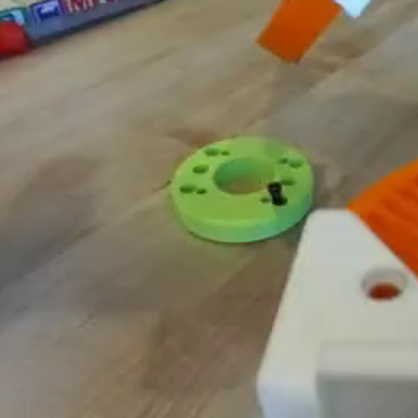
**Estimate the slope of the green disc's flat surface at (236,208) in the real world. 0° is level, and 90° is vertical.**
0°

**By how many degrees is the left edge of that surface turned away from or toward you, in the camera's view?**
7° away

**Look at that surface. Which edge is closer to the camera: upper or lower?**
lower

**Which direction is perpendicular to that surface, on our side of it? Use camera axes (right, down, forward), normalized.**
[-0.12, -0.72, -0.68]

